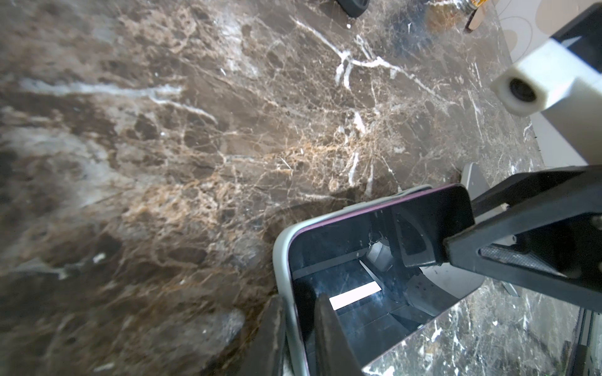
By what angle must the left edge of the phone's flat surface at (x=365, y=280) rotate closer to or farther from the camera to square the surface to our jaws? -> Turn it farther from the camera by 24°.
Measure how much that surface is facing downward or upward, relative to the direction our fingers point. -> Upward by 34°.
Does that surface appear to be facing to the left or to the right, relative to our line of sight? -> To the right.
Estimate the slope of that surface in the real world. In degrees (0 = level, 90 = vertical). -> 7°.
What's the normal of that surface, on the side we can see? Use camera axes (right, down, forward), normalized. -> x=0.43, y=-0.12, z=-0.90
